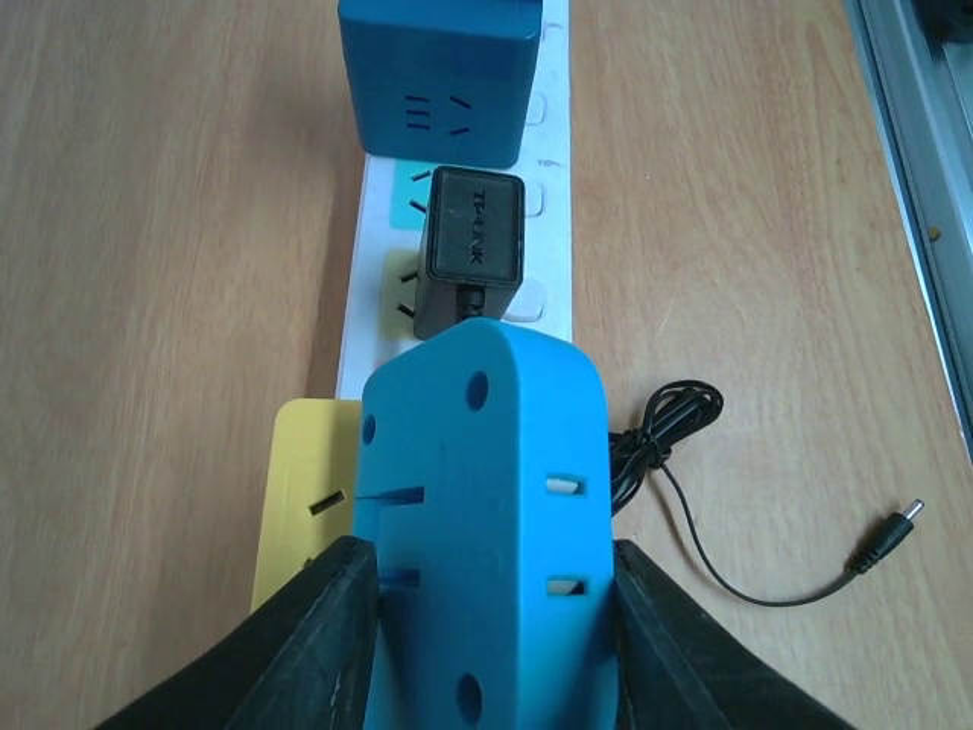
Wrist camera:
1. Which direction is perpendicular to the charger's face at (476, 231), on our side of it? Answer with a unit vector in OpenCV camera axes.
(0.04, -0.26, -0.96)
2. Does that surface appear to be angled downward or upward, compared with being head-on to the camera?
Up
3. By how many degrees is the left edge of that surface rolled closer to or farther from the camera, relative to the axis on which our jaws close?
Closer by 3 deg
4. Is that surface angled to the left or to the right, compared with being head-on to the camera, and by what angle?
Right by 2 deg
